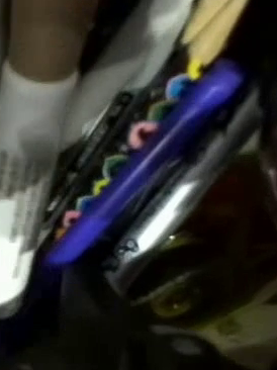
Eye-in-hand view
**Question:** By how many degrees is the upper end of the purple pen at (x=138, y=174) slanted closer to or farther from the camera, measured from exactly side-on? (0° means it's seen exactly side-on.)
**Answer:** Closer to the camera by 33 deg

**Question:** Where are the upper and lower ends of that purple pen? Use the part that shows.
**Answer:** (x=237, y=66) and (x=48, y=272)

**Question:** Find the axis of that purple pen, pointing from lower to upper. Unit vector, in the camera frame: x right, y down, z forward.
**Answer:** (0.55, -0.64, -0.53)

